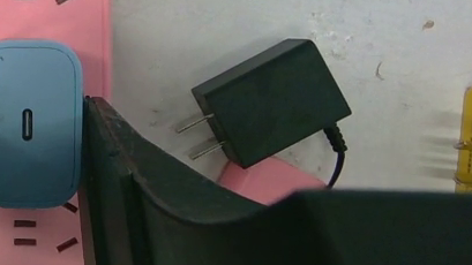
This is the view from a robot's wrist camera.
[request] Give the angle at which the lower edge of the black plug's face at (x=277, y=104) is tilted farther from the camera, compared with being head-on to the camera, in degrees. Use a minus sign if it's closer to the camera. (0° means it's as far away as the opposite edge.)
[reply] 7
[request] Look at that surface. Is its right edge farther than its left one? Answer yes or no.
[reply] Yes.
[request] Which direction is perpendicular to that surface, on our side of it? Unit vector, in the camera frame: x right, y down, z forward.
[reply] (0.29, 0.16, -0.94)
